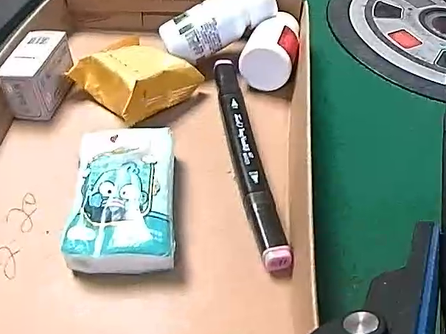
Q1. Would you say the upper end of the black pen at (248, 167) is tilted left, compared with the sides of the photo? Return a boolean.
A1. true

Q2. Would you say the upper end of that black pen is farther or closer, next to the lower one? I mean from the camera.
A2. farther

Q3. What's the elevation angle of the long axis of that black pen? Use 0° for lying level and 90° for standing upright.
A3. 2 deg

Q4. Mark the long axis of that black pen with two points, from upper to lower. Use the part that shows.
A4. (222, 59) and (282, 272)

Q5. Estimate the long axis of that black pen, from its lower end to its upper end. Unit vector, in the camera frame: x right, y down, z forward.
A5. [-0.17, -0.74, 0.64]

